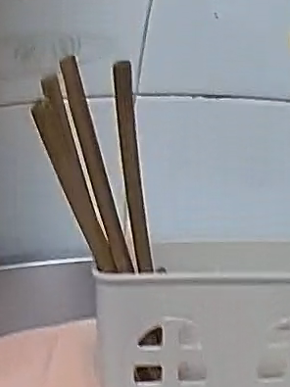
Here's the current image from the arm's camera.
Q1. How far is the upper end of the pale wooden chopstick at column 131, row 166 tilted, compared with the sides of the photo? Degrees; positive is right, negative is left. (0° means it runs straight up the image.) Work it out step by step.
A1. Ends: upper column 122, row 60; lower column 146, row 273
Result: -6

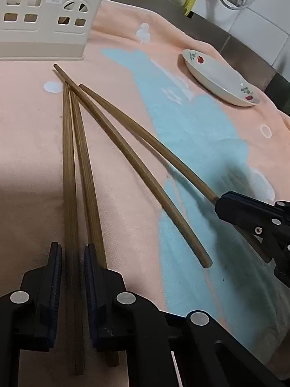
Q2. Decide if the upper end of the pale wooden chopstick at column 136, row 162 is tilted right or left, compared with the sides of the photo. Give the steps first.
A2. Ends: upper column 53, row 65; lower column 208, row 267
Result: Left.

